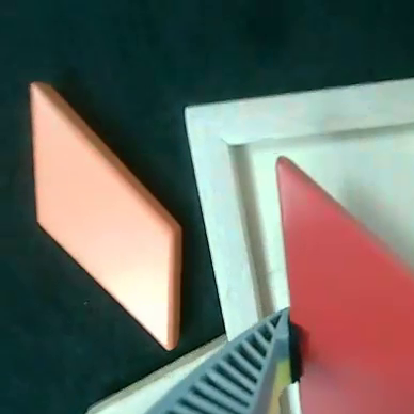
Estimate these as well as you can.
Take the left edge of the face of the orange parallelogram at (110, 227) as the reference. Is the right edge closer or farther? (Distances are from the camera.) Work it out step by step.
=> Normal (right, down, forward): x=-0.27, y=0.20, z=-0.94
Result: closer
